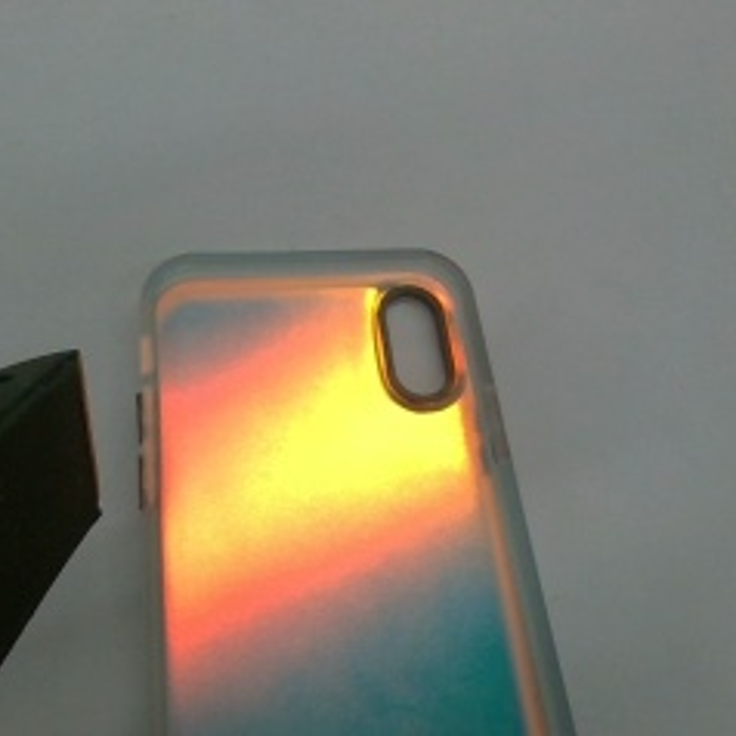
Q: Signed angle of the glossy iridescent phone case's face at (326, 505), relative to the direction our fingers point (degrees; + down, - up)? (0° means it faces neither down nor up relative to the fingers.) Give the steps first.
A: Normal (right, down, forward): [0.20, -0.42, -0.89]
Fingers: [-0.02, -0.31, 0.95]
Result: -43
